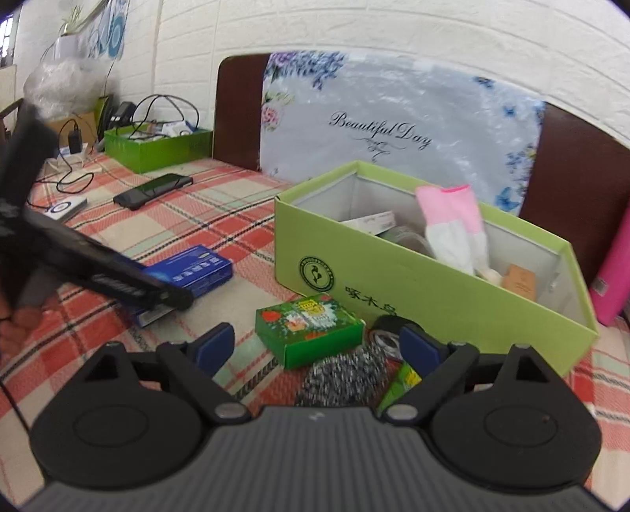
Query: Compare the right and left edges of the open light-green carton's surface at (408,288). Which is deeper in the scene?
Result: the left edge
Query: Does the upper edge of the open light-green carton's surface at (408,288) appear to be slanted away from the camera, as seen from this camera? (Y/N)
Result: N
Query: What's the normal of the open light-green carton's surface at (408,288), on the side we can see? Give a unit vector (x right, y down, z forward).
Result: (-0.55, 0.46, -0.70)
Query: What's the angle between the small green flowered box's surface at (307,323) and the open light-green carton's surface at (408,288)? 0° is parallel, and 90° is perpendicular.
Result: 80°
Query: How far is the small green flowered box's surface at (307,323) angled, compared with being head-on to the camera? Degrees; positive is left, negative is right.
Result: 4
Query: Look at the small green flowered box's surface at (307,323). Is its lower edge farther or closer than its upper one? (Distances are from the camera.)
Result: closer
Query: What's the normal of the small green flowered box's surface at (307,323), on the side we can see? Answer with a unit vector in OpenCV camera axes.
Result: (-0.03, -0.94, -0.35)
